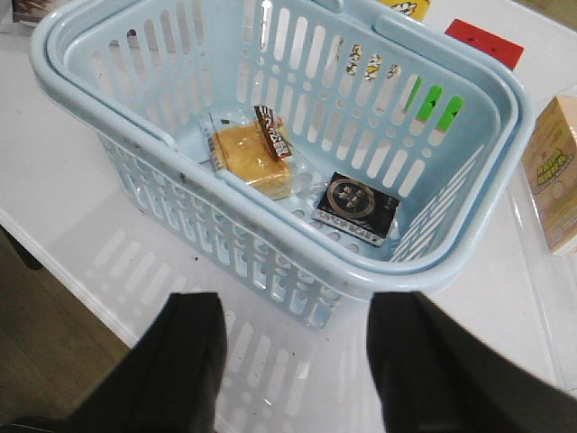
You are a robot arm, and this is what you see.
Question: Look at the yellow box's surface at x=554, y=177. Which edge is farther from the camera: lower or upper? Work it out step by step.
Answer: Normal (right, down, forward): x=-0.99, y=-0.11, z=-0.10
Result: Upper

